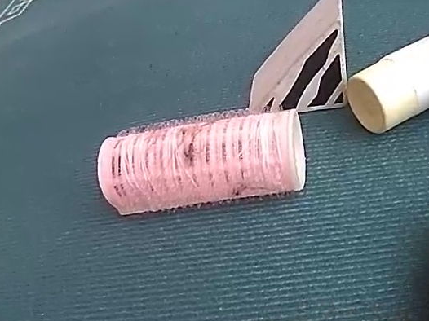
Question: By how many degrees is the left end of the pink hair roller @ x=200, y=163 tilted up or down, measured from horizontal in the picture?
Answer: down by 9 degrees

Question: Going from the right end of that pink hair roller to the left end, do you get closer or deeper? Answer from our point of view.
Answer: deeper

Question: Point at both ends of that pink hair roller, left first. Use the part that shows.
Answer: x=98, y=180 and x=304, y=148

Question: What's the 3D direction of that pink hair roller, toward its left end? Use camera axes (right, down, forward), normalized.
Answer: (-0.95, 0.13, 0.29)

